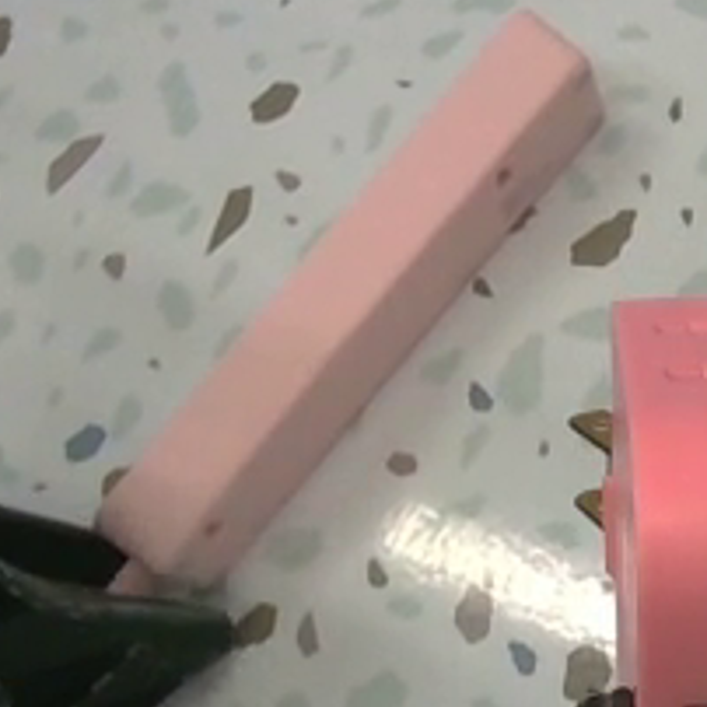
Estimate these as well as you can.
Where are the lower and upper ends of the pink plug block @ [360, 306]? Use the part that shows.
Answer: [144, 567] and [575, 50]
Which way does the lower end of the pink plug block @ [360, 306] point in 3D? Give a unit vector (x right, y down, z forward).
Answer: [-0.63, 0.77, 0.01]
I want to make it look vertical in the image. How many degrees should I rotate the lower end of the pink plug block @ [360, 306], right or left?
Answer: Turn it 40° right
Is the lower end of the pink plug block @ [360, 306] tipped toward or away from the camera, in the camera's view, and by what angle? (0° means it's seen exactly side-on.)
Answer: 1° toward
